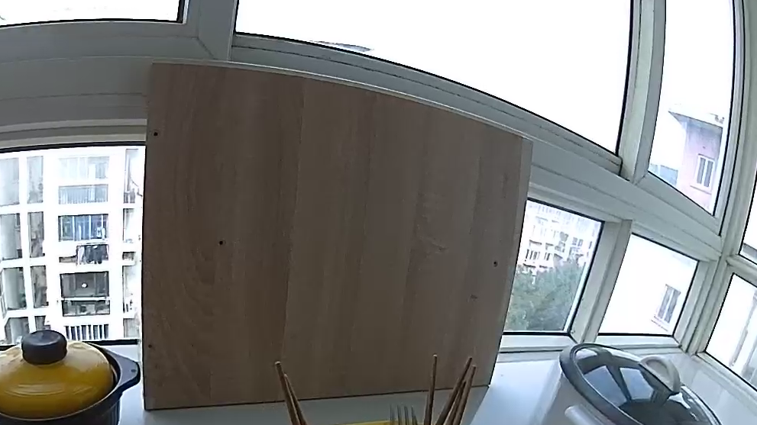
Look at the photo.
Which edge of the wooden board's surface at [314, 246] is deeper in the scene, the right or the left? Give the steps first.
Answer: Normal (right, down, forward): [0.50, 0.10, -0.86]
Result: Right
